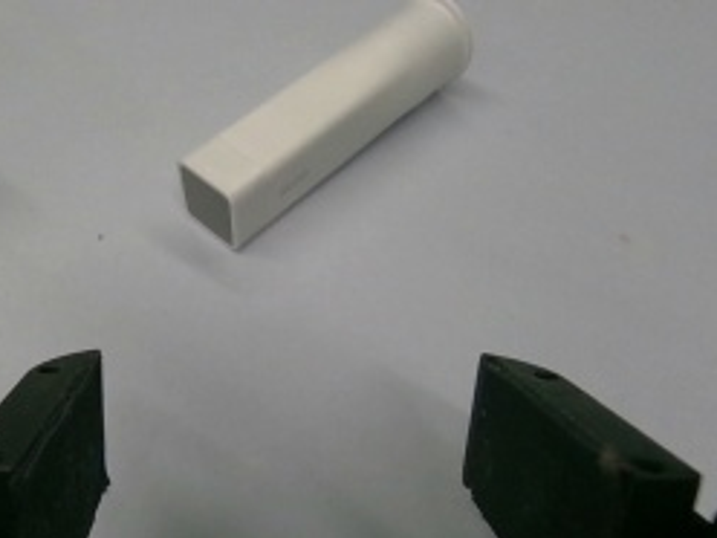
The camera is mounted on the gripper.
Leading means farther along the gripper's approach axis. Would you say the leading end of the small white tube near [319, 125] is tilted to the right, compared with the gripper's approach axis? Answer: Yep
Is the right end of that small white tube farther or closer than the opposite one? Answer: Farther
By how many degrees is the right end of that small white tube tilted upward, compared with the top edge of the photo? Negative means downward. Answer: 36
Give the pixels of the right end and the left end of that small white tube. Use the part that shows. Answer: [464, 18] and [194, 217]
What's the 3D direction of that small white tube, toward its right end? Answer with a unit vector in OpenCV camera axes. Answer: [0.66, -0.57, 0.50]
